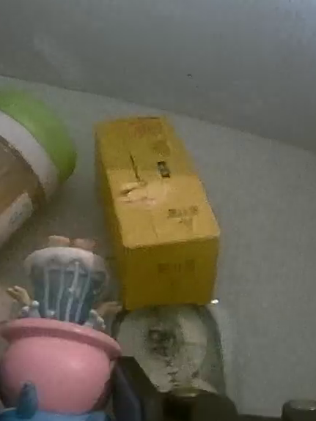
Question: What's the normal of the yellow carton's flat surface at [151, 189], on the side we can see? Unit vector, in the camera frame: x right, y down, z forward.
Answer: x=0.03, y=-0.74, z=-0.68

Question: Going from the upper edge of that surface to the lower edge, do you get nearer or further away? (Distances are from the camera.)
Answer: nearer

